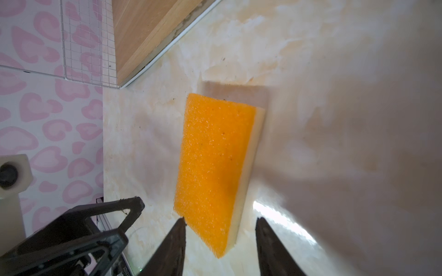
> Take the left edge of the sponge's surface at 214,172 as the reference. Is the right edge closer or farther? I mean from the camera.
closer
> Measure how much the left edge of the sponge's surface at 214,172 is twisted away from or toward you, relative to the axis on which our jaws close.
41 deg away
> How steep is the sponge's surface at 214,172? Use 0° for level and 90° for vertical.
1 deg
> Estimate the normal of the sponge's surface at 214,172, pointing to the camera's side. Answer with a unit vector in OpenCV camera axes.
(-0.64, 0.04, -0.76)
